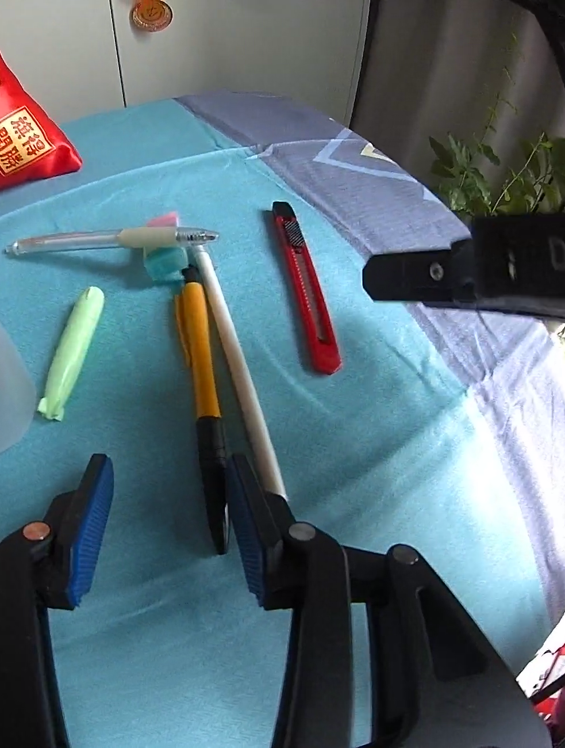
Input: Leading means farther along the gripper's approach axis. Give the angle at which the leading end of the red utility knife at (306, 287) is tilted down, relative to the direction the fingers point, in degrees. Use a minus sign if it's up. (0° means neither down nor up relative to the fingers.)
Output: -50
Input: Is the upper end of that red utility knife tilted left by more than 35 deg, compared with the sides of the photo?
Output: No.
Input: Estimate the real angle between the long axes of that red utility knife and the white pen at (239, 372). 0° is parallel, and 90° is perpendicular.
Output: 10 deg.
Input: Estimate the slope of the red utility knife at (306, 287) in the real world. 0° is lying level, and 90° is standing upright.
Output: 3 deg.
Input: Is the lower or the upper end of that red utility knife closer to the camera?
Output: Lower.
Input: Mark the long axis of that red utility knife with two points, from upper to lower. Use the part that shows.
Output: (277, 201) and (329, 375)
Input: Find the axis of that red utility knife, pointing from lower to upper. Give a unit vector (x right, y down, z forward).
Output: [-0.15, -0.91, 0.40]
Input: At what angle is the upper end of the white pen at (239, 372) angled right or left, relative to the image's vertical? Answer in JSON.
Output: {"direction": "left", "degrees": 17}
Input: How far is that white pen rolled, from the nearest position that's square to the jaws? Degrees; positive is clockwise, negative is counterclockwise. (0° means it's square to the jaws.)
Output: -15
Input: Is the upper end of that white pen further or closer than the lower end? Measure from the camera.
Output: Further.
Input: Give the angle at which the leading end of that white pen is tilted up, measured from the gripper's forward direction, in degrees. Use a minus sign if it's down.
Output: 48
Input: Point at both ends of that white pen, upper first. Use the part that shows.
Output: (197, 246) and (276, 499)
